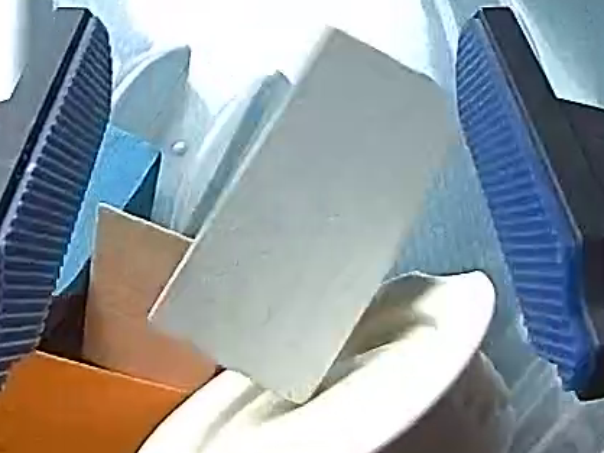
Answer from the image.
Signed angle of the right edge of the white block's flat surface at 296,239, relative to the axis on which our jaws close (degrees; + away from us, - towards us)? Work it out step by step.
Normal (right, down, forward): x=0.21, y=0.15, z=-0.97
Line between the fingertips: x=1.00, y=0.00, z=0.01
Result: 11

